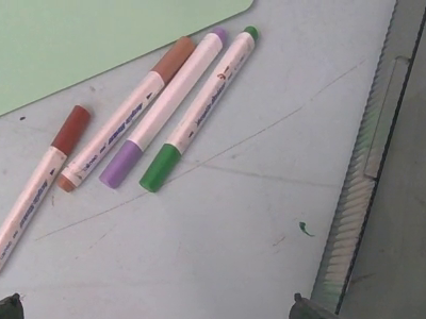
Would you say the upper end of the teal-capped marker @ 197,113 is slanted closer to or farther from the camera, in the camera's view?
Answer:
Farther.
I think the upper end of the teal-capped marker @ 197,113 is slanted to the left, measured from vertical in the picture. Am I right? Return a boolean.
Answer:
False
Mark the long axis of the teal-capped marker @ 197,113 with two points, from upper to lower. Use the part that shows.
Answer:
255,28 and 146,189
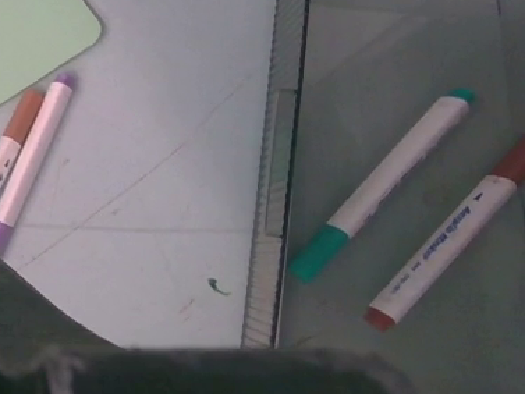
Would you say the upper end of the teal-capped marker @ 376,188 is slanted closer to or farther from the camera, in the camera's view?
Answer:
Farther.
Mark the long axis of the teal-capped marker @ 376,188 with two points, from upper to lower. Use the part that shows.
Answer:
465,88 and 297,277
